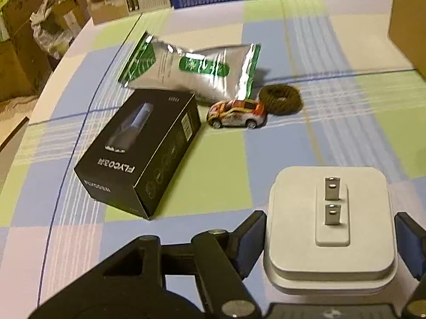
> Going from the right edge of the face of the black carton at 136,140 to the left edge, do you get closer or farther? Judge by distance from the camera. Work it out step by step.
Normal (right, down, forward): x=-0.18, y=-0.66, z=-0.73
Result: Farther
